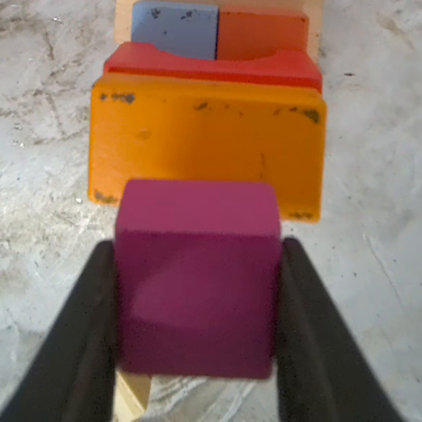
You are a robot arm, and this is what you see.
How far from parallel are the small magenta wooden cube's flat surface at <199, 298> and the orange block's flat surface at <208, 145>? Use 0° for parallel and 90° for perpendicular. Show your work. Normal (right, down, forward): (-0.01, 0.49, -0.87)
Other normal: (-0.04, 0.45, -0.89)
Result: 3 degrees
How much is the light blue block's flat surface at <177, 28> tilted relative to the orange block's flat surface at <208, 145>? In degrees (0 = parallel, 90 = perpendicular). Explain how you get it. Normal (right, down, forward): (-0.04, 0.36, -0.93)
Other normal: (-0.04, 0.45, -0.89)
Result: 5 degrees
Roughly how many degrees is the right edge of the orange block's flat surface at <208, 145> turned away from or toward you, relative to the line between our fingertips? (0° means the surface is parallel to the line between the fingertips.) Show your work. Normal (right, down, forward): (-0.04, 0.45, -0.89)
Line between the fingertips: (1.00, -0.01, 0.03)
Result: toward me by 4 degrees
